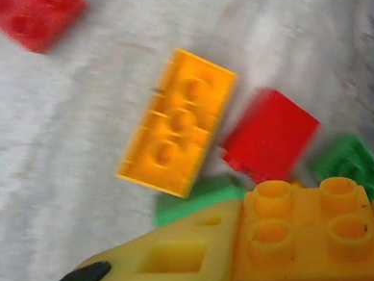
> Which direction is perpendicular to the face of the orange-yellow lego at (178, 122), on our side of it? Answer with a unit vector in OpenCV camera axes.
(0.04, 0.13, -0.99)
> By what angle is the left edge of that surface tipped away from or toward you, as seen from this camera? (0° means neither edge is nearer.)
1° toward.
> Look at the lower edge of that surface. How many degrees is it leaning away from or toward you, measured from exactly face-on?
5° away.
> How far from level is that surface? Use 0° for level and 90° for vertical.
1°.
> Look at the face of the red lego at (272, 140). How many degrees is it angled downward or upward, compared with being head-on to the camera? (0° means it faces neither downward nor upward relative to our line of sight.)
9° down.
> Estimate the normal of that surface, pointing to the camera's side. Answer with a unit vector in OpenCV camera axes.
(0.06, 0.15, -0.99)
